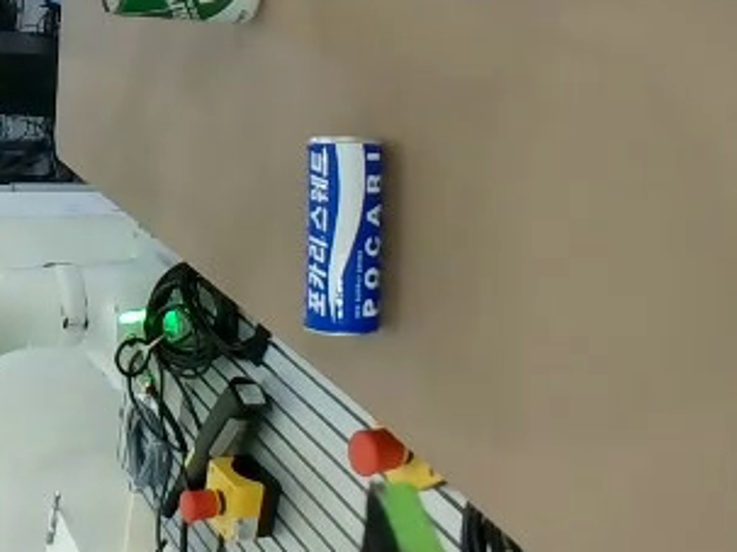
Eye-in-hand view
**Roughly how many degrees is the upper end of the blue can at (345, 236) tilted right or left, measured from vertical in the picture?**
right by 1 degree

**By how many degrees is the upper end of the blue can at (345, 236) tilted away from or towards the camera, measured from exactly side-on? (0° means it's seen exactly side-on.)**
towards the camera by 3 degrees

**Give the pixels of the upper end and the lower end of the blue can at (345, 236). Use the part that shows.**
(345, 137) and (342, 334)

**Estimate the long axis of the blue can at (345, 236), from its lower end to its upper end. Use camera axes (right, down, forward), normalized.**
(0.03, -0.99, -0.10)

